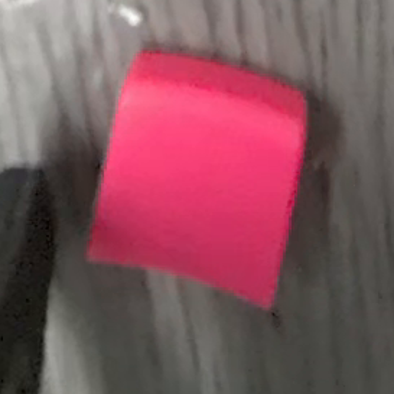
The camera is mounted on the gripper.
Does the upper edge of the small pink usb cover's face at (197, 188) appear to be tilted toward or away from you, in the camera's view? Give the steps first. Normal (right, down, forward): x=-0.14, y=0.49, z=-0.86
Result: toward
